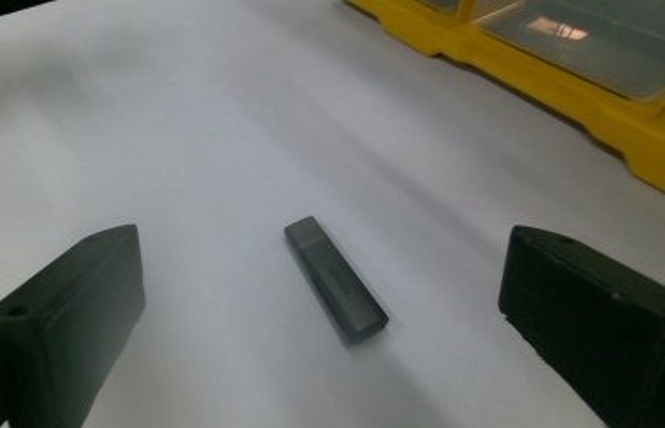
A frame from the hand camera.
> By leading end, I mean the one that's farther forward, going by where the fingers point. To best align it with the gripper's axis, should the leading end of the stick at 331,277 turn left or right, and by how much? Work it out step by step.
Ends: upper 294,221; lower 371,336
Axis, lower to upper (right, down, forward): x=-0.51, y=-0.65, z=0.56
Fingers: x=-0.12, y=-0.31, z=0.94
Result: turn it right by 29°
